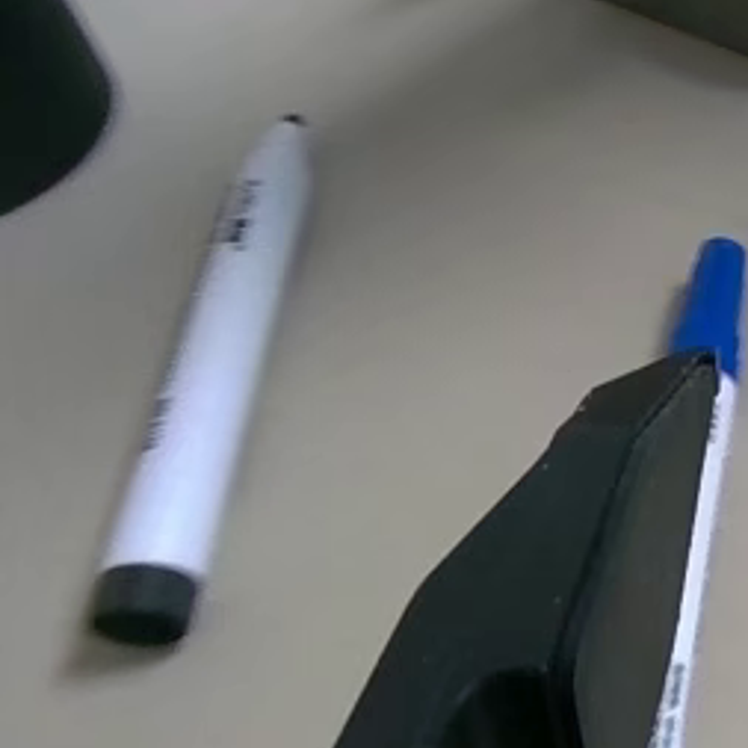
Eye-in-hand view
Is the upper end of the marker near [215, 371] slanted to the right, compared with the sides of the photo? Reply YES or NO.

YES

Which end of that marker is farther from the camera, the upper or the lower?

Upper

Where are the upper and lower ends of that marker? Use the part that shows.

[294, 116] and [132, 643]

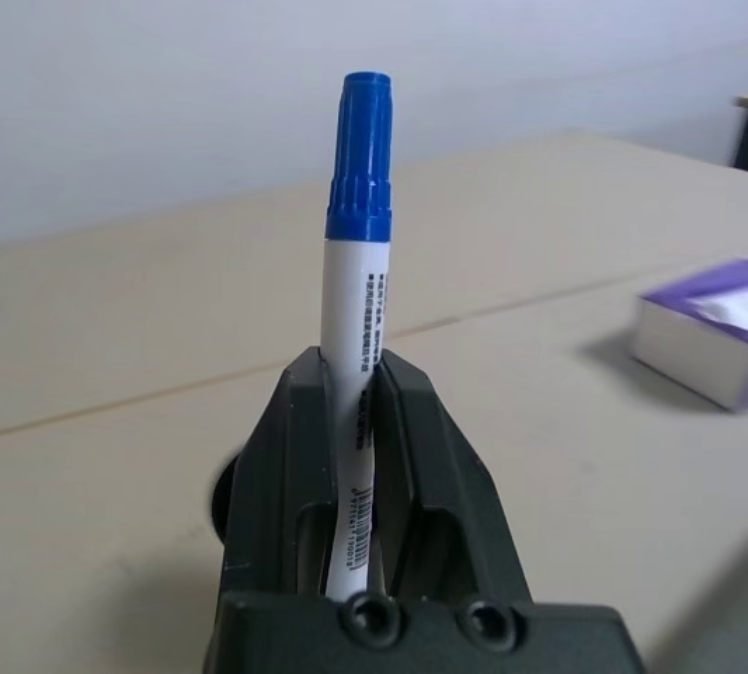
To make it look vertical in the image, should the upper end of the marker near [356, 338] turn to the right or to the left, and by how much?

0 degrees

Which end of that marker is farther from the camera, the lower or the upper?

Lower

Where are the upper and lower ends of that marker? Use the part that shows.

[357, 73] and [354, 601]

